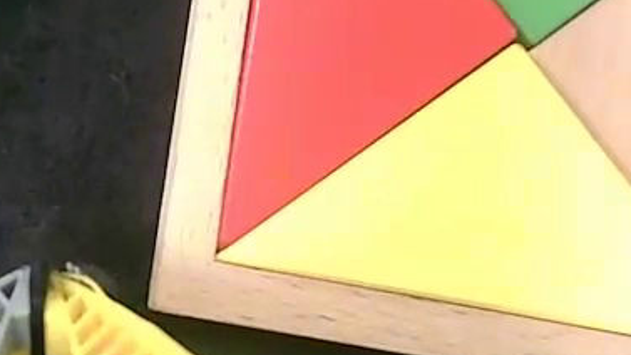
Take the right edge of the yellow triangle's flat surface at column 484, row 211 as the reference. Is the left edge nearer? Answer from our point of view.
Yes.
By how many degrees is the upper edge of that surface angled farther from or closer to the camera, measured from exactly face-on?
4 deg farther from the camera.
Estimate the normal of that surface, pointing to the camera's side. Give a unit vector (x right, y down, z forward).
[0.29, -0.10, -0.95]
